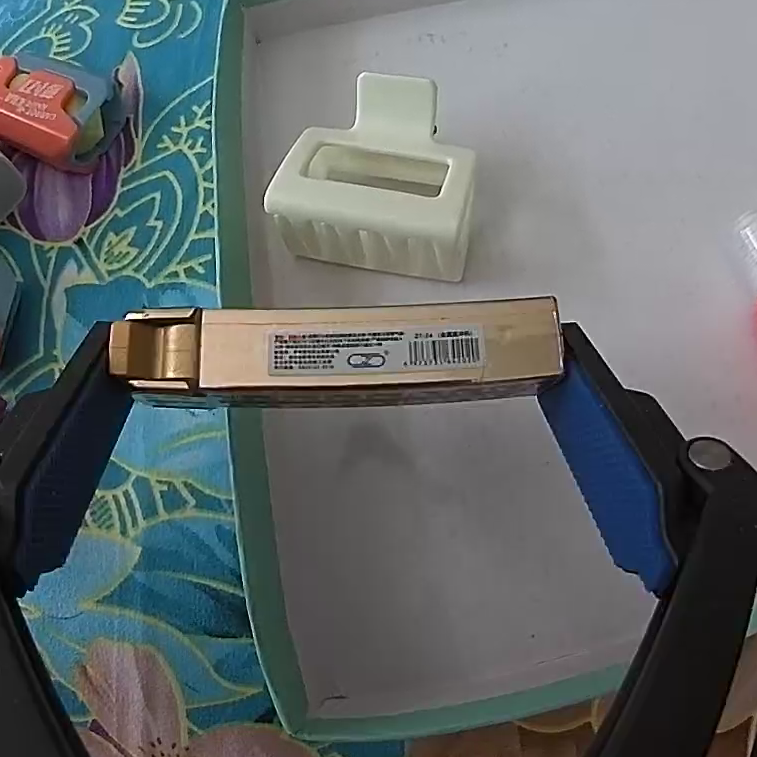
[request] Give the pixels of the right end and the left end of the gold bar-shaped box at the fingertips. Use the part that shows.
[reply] 562,345 and 109,350
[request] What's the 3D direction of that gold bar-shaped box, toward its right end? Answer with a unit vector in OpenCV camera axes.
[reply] (1.00, -0.02, 0.05)
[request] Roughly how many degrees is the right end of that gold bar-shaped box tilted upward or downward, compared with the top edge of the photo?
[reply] up by 1 degree
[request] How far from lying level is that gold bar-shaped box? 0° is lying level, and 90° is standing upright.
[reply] 8 degrees
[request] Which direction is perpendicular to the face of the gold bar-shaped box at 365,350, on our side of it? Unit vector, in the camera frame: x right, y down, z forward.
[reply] (0.05, -0.14, -0.99)
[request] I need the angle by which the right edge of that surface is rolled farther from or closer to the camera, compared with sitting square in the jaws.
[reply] closer by 1 degree
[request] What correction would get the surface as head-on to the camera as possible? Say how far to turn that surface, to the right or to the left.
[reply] turn it left by 2 degrees
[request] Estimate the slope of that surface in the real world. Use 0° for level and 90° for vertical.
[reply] 10 degrees
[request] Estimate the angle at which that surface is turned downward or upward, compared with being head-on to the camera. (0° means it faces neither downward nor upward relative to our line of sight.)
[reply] up by 11 degrees
